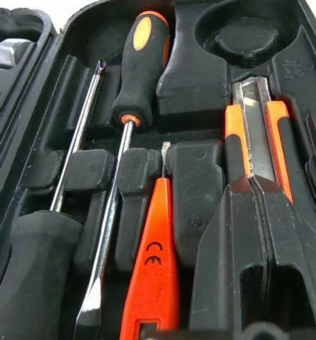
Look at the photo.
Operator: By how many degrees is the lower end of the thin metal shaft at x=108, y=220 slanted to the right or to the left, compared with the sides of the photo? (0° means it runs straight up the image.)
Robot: left by 11°
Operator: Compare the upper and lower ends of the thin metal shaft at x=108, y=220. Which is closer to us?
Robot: lower
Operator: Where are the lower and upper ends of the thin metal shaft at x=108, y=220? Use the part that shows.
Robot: x=85, y=338 and x=128, y=119
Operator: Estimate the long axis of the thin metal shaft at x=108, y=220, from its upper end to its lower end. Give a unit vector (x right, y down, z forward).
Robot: (-0.09, 0.85, -0.52)
